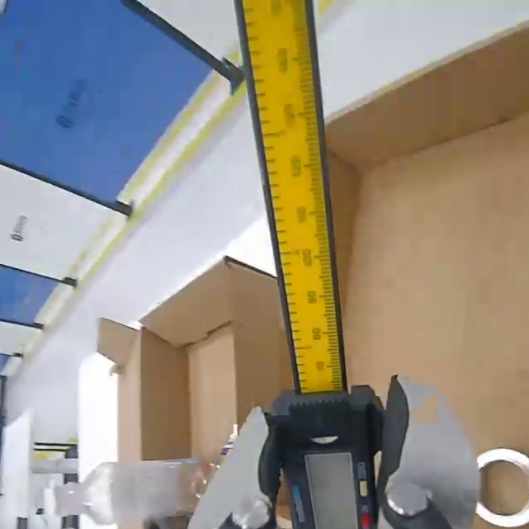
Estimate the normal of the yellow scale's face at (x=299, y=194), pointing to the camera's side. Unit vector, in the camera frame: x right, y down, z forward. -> [-0.14, 0.13, -0.98]
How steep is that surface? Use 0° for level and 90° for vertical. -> 51 degrees
